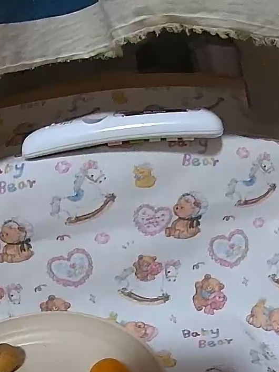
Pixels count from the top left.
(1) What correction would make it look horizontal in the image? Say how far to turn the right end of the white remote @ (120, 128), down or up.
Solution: turn it 6° down
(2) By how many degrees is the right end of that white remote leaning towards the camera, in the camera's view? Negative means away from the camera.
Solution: 4
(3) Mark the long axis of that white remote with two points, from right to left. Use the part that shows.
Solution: (222, 125) and (20, 146)
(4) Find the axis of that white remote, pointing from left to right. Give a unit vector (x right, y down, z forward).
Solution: x=1.00, y=-0.09, z=-0.04
